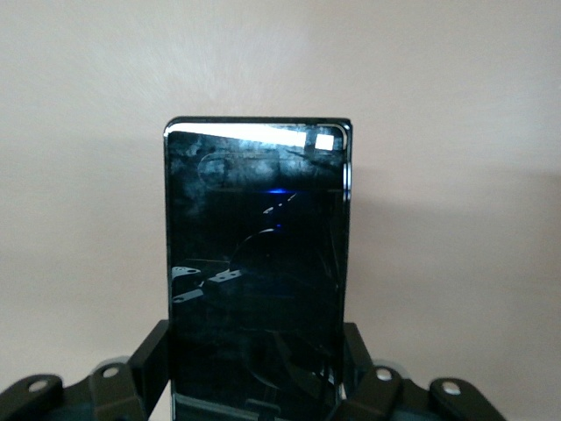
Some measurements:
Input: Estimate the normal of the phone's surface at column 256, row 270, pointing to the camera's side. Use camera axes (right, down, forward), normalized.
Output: [-0.07, 0.10, -0.99]
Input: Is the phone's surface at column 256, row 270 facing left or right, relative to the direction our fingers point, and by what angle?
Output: 4 deg left.
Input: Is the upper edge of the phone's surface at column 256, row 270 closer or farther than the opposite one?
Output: Closer.
